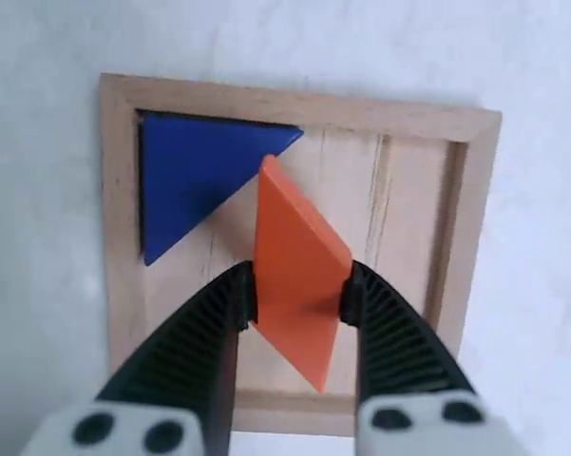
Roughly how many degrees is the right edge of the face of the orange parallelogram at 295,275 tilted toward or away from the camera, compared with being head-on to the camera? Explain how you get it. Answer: Normal (right, down, forward): (-0.17, 0.46, -0.87)
Result: toward by 11 degrees
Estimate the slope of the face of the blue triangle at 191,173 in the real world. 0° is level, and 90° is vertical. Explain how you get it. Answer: Normal (right, down, forward): (-0.04, 0.18, -0.98)
Up: (-0.03, 0.22, -0.97)
Result: 2 degrees
